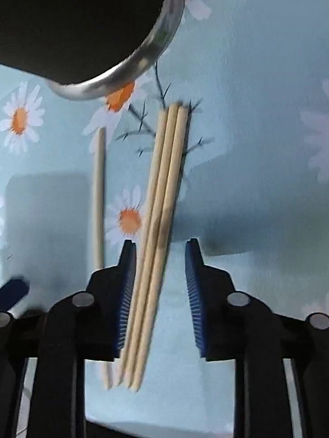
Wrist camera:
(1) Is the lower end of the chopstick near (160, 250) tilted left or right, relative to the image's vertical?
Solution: left
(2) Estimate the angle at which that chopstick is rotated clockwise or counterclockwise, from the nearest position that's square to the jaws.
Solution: clockwise by 9°
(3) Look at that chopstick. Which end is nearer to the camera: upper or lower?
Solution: upper
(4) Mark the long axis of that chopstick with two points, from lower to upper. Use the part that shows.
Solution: (135, 390) and (183, 106)
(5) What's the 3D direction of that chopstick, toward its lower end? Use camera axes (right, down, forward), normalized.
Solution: x=-0.15, y=0.96, z=0.23
